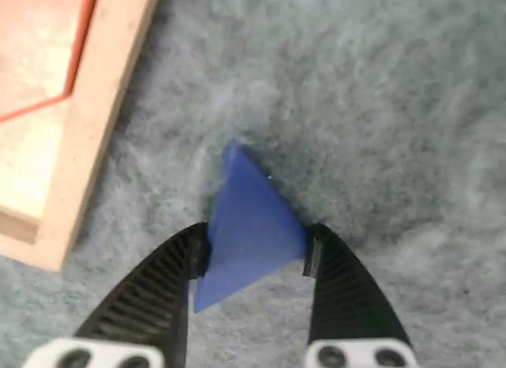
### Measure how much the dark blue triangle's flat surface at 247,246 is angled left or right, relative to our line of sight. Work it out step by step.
Normal (right, down, forward): x=0.04, y=0.49, z=-0.87
Result: right by 2 degrees

